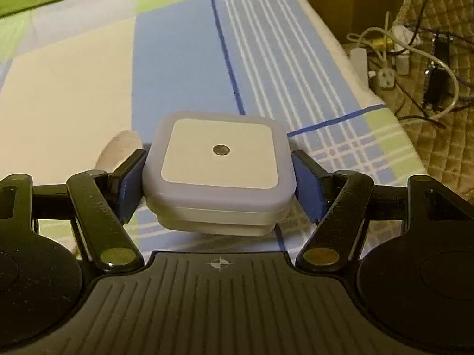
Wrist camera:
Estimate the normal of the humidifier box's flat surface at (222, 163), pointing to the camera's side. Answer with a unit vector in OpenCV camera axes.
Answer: x=0.12, y=-0.53, z=-0.84
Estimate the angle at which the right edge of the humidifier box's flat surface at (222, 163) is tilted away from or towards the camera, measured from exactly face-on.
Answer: Away from the camera by 6 deg.
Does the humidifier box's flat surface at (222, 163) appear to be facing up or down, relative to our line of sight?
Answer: Up.
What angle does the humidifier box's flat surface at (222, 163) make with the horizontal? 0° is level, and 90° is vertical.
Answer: 16 deg.
